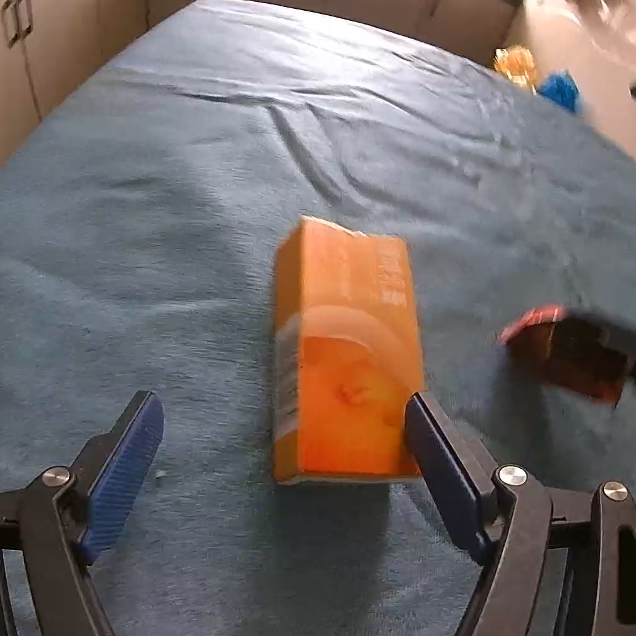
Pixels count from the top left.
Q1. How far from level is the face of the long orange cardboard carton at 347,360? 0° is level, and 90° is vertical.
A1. 3 deg.

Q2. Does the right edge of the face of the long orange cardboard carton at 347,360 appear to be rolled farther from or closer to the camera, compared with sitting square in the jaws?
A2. Farther.

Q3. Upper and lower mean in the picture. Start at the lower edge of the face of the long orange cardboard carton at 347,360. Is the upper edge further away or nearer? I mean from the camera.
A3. Further away.

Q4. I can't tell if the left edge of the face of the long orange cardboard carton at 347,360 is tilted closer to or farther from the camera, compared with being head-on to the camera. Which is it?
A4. Closer.

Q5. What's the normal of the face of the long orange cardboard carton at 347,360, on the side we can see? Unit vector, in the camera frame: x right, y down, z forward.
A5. [0.29, -0.47, -0.83]

